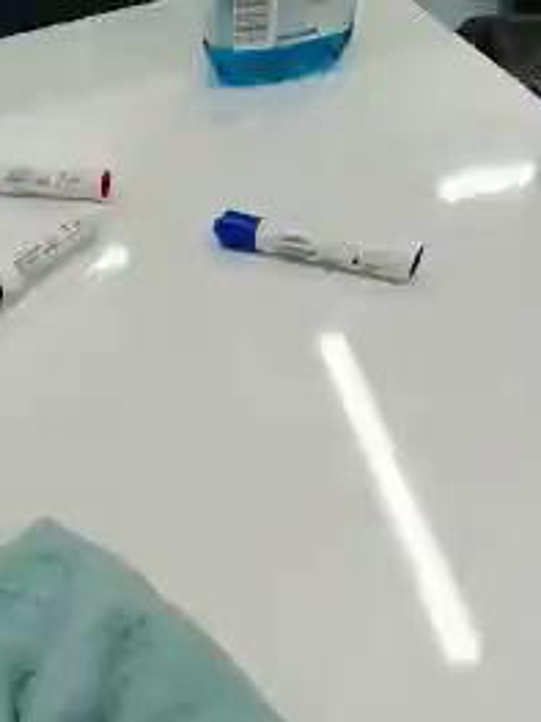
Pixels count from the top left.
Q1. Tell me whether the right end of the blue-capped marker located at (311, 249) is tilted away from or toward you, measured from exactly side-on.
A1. toward me

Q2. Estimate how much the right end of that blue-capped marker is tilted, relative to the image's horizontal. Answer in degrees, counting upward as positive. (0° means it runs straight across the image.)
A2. -13

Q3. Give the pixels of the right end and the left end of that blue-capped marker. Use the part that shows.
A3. (415, 273) and (212, 226)

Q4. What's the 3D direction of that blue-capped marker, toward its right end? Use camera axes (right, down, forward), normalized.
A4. [0.91, 0.32, -0.27]

